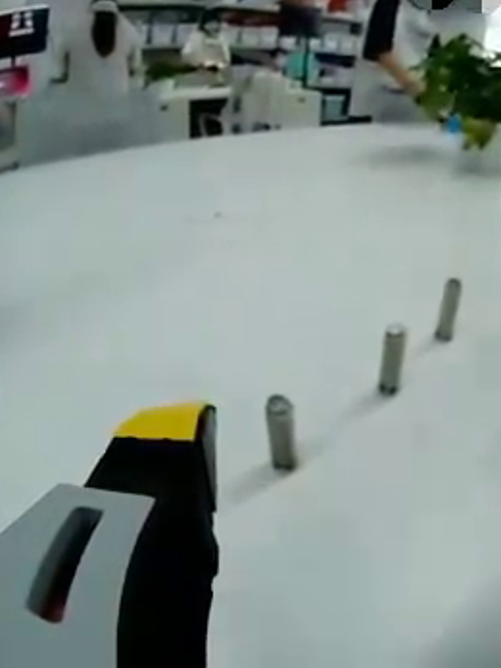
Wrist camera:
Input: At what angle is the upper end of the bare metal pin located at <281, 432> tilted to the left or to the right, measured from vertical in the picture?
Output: 5 degrees to the left.
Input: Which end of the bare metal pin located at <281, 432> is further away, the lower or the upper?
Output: The lower end.
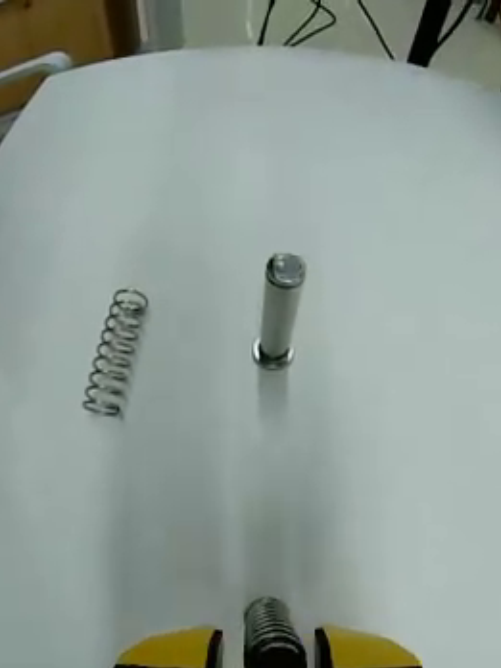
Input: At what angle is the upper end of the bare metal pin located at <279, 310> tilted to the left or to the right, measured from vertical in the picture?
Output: 10 degrees to the right.
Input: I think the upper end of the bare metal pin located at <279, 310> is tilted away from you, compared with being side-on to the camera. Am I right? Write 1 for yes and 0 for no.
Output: 0
